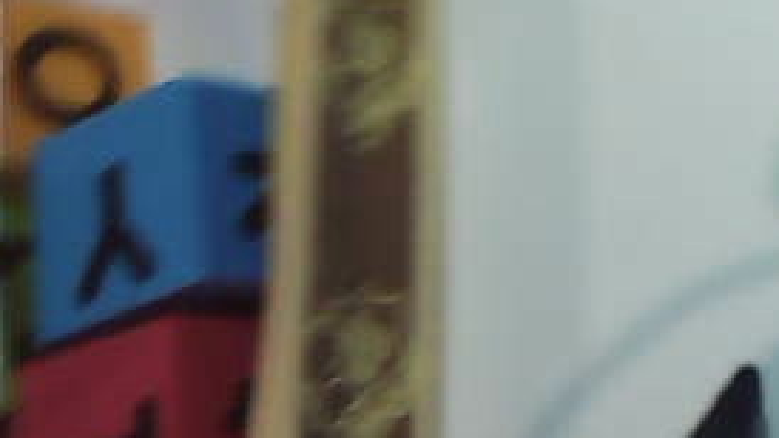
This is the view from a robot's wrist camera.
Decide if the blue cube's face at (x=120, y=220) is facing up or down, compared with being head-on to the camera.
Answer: Up
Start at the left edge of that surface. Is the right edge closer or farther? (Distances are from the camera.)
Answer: Closer
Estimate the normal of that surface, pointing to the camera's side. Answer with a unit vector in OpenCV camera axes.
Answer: [-0.65, -0.09, -0.75]
